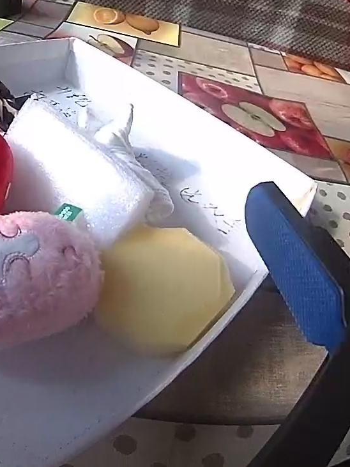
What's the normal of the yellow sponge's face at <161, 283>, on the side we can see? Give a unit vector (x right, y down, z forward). x=0.22, y=-0.60, z=-0.77
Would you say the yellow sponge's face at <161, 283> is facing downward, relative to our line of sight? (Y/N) N
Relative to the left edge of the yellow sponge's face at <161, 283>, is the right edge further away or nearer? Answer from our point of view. Further away
